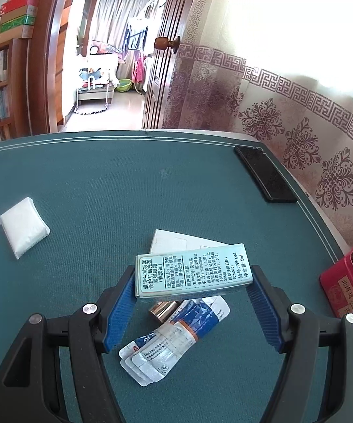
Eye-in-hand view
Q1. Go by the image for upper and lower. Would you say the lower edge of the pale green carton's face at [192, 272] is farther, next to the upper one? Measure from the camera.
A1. No.

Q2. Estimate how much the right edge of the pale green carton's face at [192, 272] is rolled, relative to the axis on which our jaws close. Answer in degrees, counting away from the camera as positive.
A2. 1

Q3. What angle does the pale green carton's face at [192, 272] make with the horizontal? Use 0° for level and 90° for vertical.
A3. 13°.

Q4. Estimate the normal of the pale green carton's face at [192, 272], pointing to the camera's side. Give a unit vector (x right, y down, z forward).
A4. x=-0.03, y=-0.61, z=-0.79

